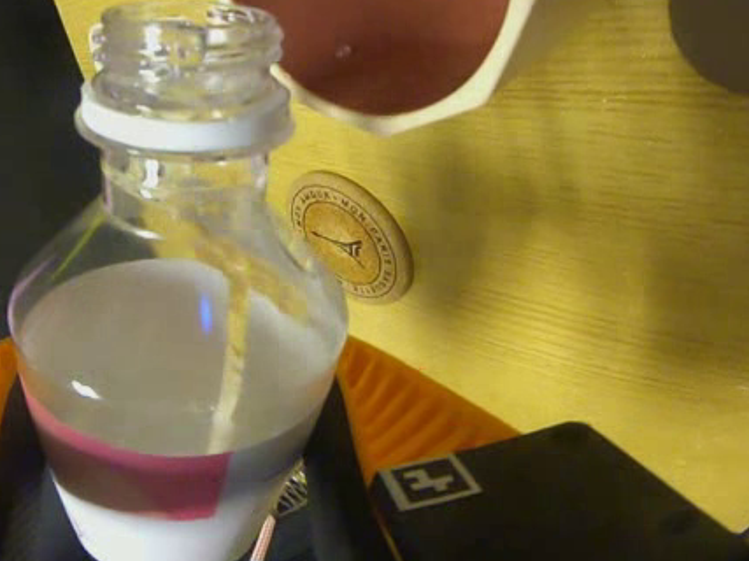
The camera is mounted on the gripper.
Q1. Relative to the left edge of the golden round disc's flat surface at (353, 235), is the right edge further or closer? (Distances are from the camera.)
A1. Closer

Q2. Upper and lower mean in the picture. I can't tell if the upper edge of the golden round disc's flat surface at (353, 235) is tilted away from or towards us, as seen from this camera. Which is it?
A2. Towards

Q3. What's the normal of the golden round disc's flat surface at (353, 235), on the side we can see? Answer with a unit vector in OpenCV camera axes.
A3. [-0.67, 0.49, -0.55]

